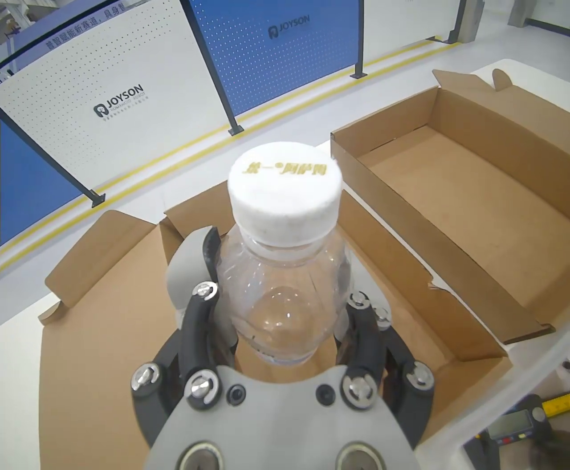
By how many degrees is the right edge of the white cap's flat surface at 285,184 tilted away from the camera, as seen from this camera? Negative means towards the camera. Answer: -1
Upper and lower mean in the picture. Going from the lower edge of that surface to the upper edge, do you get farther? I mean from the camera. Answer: yes
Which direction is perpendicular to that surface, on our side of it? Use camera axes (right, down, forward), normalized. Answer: (-0.01, -0.55, -0.83)
